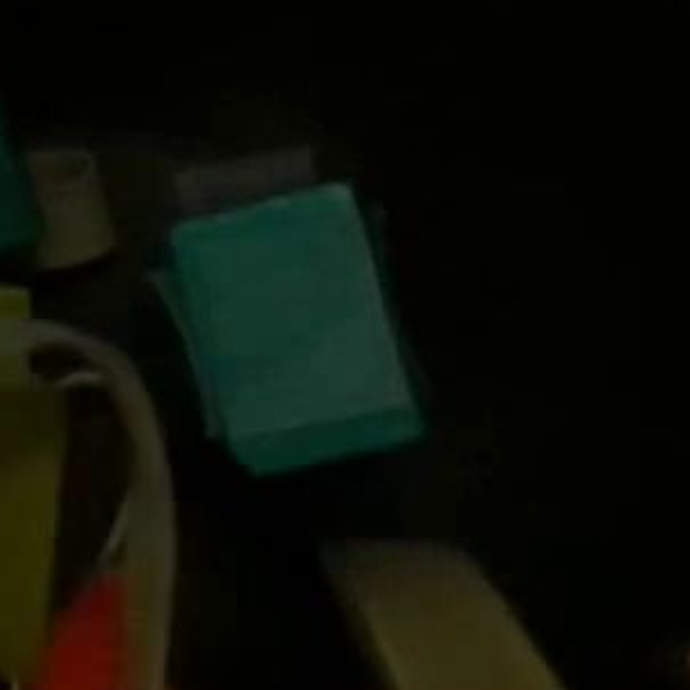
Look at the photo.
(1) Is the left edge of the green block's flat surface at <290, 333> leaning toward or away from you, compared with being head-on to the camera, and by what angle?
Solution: toward by 2 deg
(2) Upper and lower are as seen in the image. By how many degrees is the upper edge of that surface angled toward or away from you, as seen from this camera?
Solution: away by 5 deg
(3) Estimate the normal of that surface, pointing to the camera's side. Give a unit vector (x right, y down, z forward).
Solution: (0.07, -0.08, -0.99)
